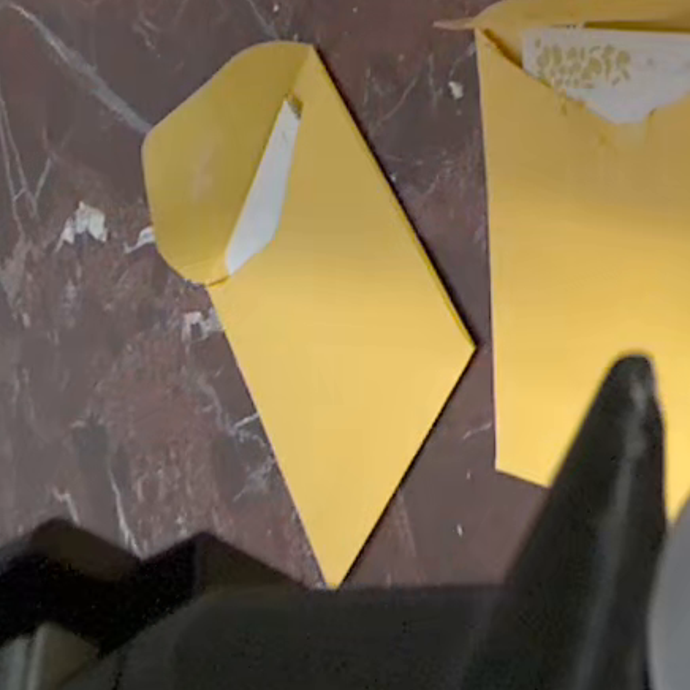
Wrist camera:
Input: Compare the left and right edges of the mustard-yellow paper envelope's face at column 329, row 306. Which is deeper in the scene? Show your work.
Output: Normal (right, down, forward): x=-0.84, y=0.25, z=-0.48
Result: left
